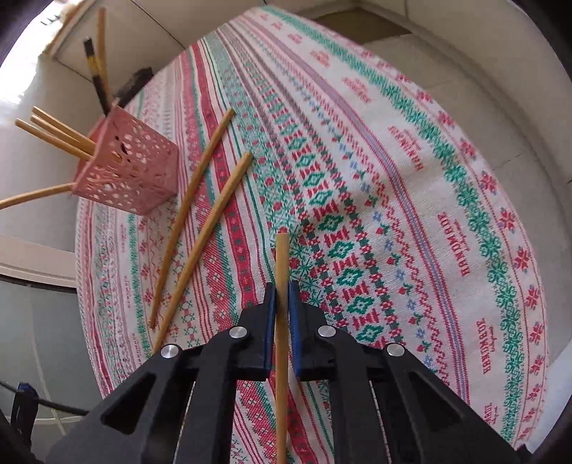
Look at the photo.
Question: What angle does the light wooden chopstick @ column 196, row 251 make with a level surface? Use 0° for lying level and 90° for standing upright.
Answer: 0 deg.

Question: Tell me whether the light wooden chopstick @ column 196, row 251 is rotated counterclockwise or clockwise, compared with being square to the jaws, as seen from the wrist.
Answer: Clockwise.

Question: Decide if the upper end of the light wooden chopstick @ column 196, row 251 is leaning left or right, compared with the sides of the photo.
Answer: Right.

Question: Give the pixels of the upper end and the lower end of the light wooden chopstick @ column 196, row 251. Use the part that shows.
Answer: column 250, row 153 and column 155, row 354

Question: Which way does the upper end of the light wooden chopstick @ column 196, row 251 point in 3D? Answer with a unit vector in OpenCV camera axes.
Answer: x=0.48, y=-0.88, z=0.02

